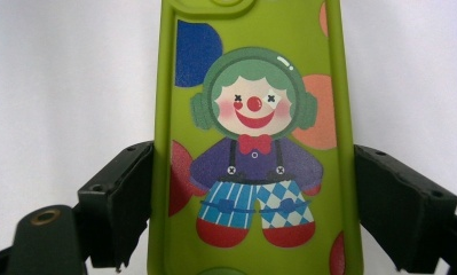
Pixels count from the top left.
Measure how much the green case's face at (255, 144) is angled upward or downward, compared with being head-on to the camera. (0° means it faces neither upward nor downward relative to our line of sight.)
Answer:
Upward by 8 degrees.
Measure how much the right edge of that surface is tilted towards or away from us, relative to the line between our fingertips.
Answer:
Towards us by 2 degrees.
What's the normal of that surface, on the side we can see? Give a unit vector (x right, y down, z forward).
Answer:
x=-0.02, y=-0.17, z=-0.99
